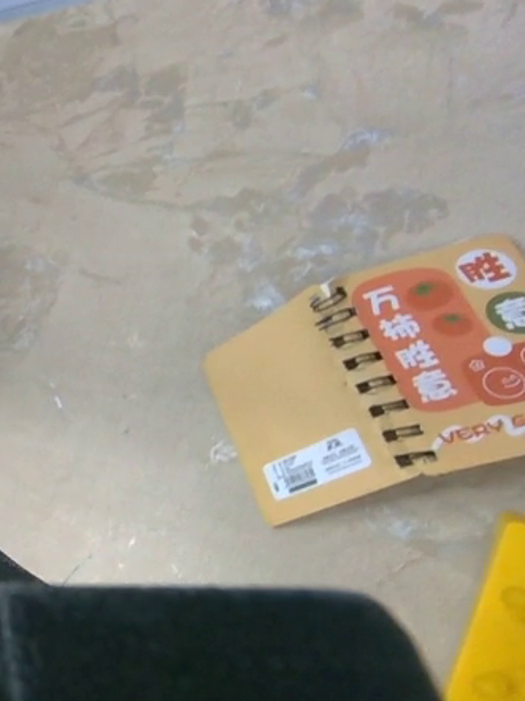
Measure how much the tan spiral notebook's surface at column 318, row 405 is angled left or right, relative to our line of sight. 30° left
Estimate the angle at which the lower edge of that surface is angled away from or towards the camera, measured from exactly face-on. 5° towards the camera
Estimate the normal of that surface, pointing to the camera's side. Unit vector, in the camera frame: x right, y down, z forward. (-0.56, -0.12, -0.82)
